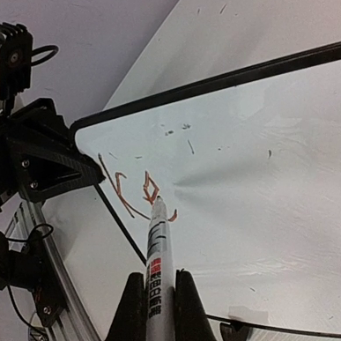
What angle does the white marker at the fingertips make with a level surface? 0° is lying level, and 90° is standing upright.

31 degrees

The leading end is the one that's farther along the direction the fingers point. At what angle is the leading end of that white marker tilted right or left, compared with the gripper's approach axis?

left by 1 degree

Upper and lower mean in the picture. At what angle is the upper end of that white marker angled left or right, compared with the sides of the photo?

left by 1 degree

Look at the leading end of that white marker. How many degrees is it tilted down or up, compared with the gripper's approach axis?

down by 16 degrees

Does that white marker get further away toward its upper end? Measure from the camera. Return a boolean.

true

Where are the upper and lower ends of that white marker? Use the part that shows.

(159,196) and (162,340)

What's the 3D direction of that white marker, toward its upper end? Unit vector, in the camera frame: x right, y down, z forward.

(-0.04, -0.31, 0.95)

